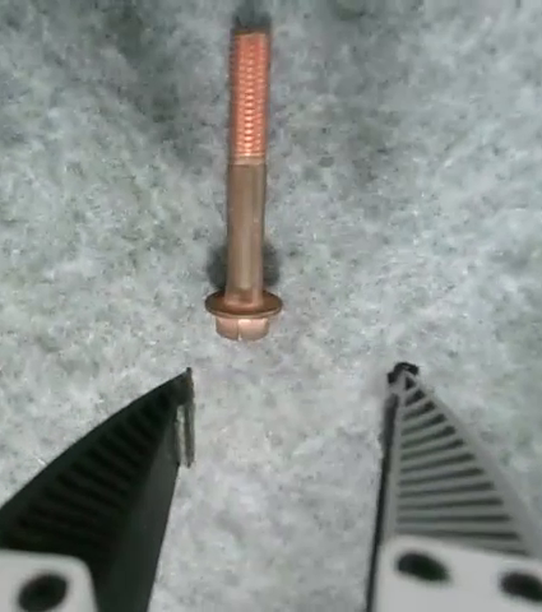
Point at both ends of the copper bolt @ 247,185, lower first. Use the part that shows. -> 241,339 and 253,10
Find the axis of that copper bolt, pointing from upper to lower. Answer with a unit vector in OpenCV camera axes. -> (-0.05, 0.92, 0.39)
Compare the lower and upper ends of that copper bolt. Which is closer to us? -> Upper.
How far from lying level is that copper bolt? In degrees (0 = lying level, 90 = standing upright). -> 1°.
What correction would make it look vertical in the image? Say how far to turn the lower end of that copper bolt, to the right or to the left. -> Turn it 2° right.
